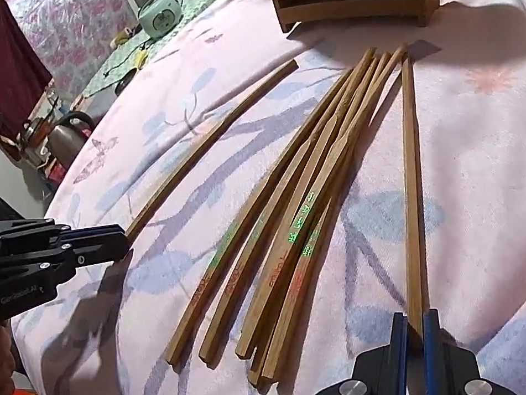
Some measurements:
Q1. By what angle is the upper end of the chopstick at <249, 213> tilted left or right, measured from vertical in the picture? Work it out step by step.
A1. Ends: upper <352, 74>; lower <170, 364>
Result: right by 32 degrees

